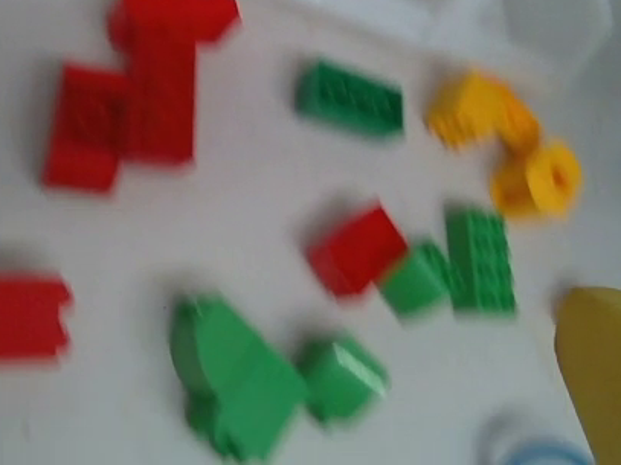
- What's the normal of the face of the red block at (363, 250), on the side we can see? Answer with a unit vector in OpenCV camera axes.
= x=0.47, y=-0.11, z=-0.87
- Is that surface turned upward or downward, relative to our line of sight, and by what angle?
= up by 6°
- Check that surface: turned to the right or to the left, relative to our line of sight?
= right
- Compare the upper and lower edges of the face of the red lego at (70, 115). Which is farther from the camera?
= upper
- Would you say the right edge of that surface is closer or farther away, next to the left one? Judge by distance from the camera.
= farther away
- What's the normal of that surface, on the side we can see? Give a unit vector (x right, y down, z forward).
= x=0.60, y=-0.22, z=-0.77
